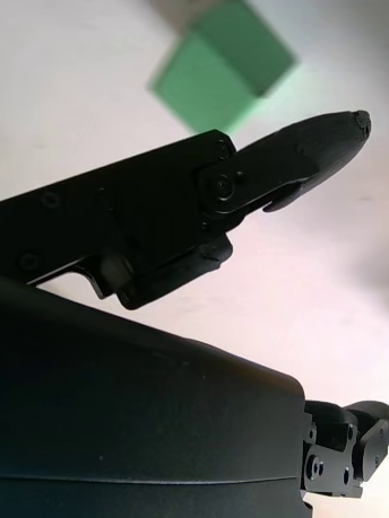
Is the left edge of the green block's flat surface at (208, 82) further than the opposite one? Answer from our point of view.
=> Yes.
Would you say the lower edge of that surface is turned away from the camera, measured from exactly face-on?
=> Yes.
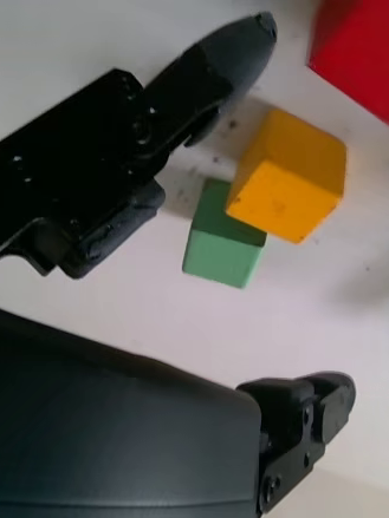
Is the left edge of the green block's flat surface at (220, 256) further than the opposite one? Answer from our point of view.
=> Yes.
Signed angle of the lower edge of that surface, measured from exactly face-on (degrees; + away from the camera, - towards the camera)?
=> 48
